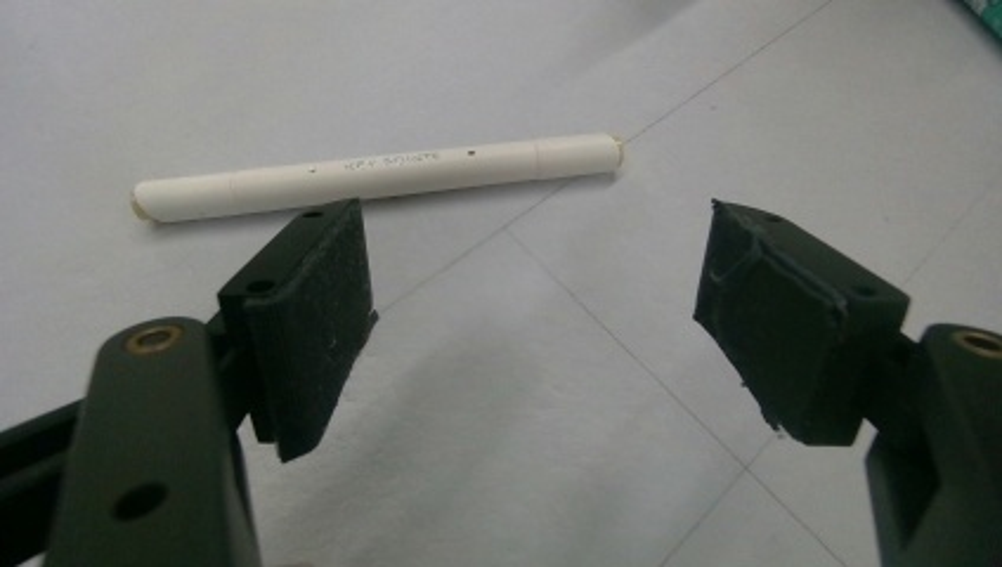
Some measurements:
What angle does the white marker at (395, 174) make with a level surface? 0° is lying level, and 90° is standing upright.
0 deg.

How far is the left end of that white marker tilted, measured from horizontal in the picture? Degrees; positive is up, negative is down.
-6

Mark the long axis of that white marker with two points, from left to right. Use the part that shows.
(132, 204) and (622, 150)

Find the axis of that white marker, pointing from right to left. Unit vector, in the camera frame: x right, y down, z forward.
x=-0.98, y=0.13, z=-0.12

